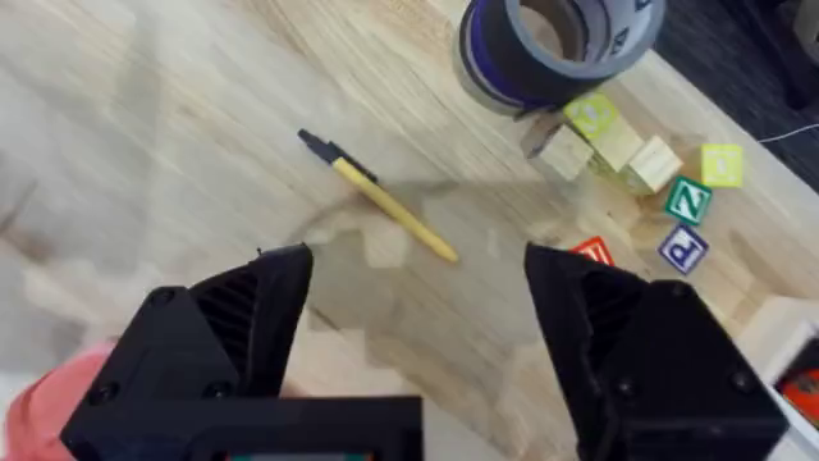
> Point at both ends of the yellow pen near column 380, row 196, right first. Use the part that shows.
column 456, row 262 and column 302, row 128
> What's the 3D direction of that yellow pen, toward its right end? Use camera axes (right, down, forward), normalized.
[0.75, 0.65, 0.09]
